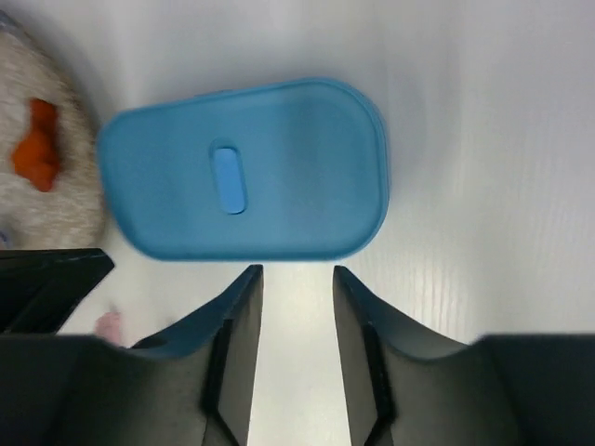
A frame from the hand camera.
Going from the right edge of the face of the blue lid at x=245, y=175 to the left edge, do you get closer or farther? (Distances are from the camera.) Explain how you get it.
Normal (right, down, forward): (-0.31, 0.25, -0.92)
Result: Farther.
